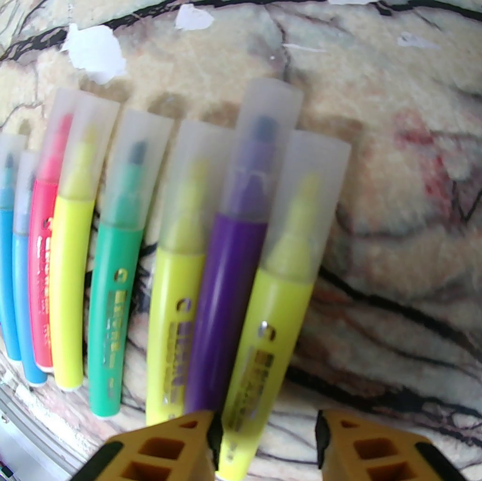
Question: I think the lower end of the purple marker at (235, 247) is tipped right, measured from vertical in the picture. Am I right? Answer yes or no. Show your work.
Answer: Ends: lower (200, 416); upper (278, 80)
Result: No.

